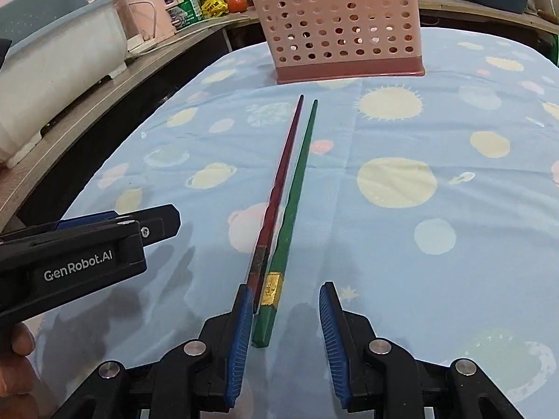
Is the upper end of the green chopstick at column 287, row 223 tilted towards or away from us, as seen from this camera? Away
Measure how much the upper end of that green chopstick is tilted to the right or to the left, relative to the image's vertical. Right by 13°
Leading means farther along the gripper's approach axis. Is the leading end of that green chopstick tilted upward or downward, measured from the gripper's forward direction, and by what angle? Up by 35°
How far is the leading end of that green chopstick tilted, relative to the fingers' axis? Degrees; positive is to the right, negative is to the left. 12
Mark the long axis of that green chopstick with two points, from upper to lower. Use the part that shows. column 316, row 99 and column 259, row 347
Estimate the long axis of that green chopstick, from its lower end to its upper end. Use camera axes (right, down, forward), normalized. x=0.19, y=-0.72, z=0.67
